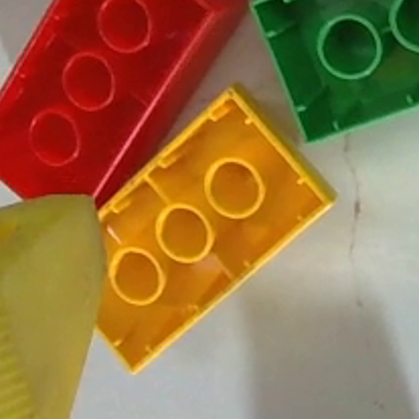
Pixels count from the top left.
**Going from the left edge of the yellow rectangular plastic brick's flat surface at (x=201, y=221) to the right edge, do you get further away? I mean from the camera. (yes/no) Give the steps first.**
Normal (right, down, forward): [-0.40, 0.30, -0.87]
Result: No

